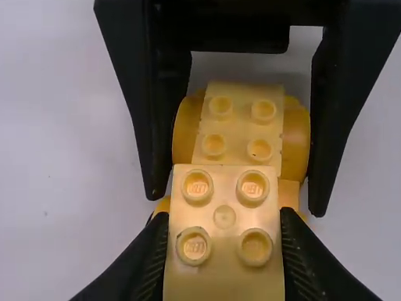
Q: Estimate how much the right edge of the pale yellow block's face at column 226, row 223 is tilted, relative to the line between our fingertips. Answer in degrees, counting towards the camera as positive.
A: 2
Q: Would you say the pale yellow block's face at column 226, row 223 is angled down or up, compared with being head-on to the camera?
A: up
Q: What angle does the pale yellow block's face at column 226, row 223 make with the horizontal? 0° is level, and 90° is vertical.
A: 3 degrees
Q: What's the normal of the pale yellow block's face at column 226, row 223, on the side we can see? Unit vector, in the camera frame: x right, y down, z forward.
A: [-0.10, -0.37, -0.92]
